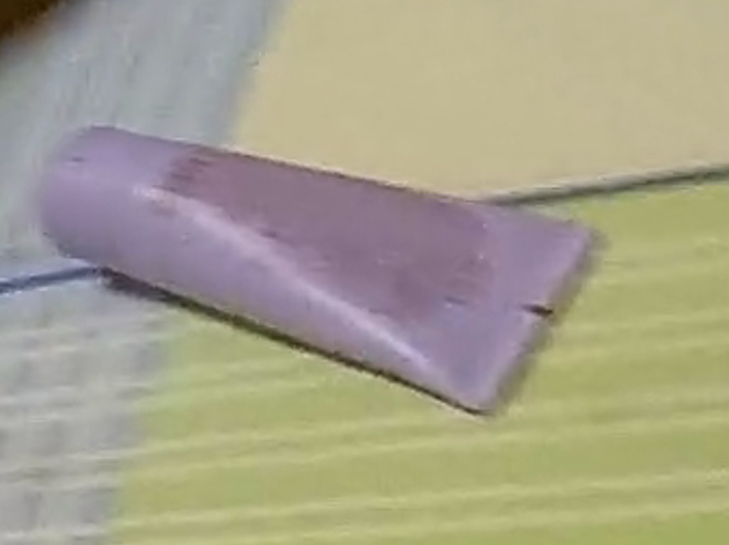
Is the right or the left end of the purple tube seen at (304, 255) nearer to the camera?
Right
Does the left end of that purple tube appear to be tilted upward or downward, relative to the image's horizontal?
Up
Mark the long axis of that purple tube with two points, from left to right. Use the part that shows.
(43, 174) and (565, 341)
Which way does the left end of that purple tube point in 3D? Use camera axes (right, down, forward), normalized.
x=-0.88, y=-0.29, z=0.37
